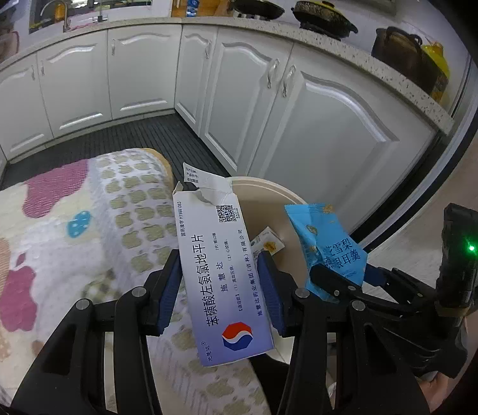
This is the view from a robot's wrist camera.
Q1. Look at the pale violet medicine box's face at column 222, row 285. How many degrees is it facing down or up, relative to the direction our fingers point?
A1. 41° up

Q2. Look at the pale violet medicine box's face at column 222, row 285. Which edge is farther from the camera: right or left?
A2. the right edge

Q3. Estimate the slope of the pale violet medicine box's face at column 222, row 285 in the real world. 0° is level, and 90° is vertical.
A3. 11°

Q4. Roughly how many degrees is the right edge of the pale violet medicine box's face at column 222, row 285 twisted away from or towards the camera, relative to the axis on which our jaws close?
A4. 10° away from the camera

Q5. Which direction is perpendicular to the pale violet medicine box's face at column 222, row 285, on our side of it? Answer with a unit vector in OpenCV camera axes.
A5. x=0.27, y=-0.43, z=-0.86

